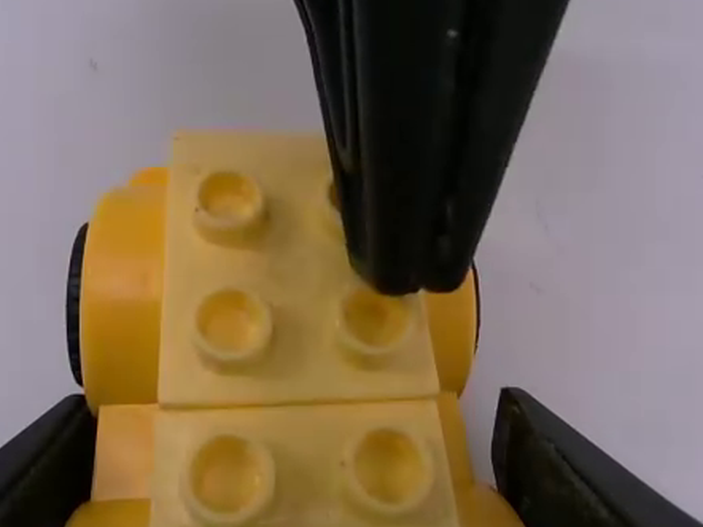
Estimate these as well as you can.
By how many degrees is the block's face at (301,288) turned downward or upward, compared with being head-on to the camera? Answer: up by 22°
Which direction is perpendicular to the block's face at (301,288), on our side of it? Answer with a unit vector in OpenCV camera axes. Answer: [0.12, -0.41, -0.90]
